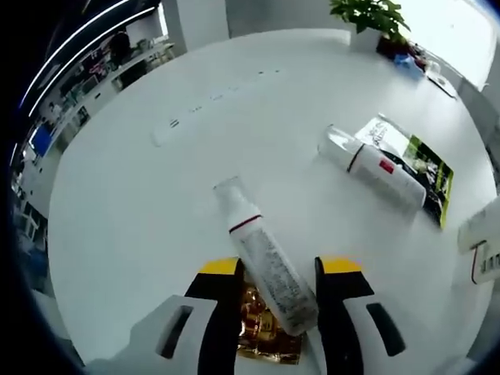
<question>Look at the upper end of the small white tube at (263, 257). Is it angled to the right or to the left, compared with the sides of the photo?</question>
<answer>Left</answer>
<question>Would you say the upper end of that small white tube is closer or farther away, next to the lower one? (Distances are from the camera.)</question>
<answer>Farther away</answer>
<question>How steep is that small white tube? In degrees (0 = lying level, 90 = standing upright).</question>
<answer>3°</answer>
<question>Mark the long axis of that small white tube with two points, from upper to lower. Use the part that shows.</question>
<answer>(223, 181) and (310, 328)</answer>
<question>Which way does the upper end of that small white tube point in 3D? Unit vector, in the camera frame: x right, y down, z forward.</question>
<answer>[-0.43, -0.72, 0.55]</answer>
